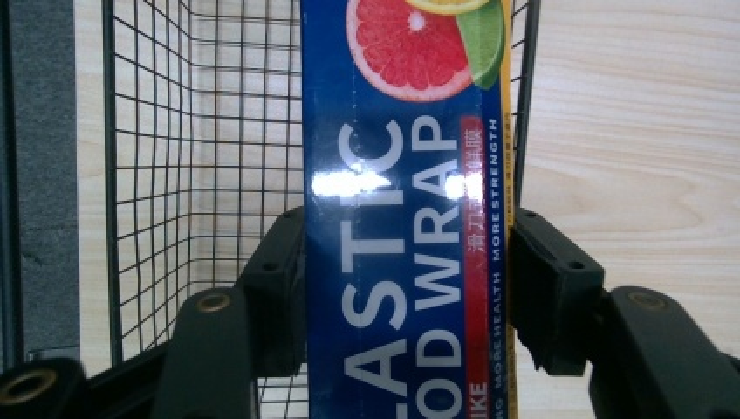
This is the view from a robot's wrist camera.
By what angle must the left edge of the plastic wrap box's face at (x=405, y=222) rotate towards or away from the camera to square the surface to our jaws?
Turn it away from the camera by 2°
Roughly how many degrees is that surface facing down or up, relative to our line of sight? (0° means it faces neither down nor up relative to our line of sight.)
0°
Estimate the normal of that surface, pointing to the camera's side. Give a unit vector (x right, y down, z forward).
x=0.03, y=-0.03, z=-1.00
